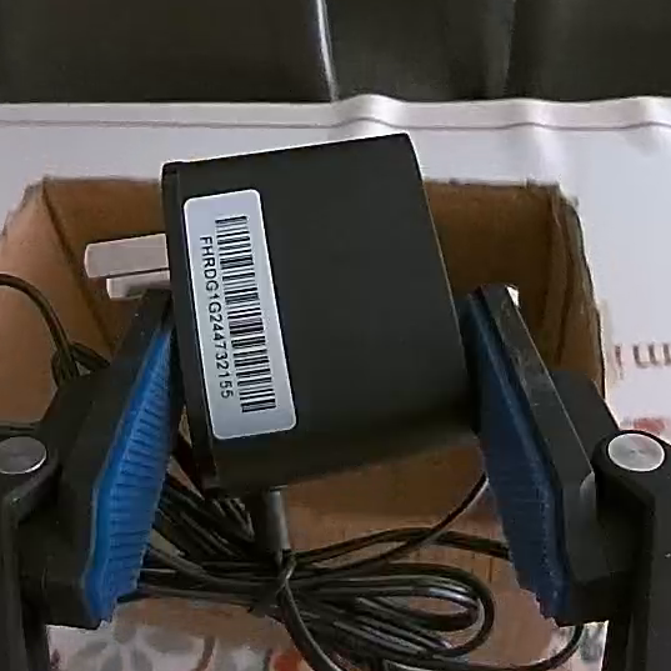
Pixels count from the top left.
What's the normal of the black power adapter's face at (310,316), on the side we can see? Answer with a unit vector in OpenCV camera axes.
x=0.02, y=-0.22, z=-0.97
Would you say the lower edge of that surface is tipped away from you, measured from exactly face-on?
no
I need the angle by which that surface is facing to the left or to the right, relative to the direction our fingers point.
0 degrees
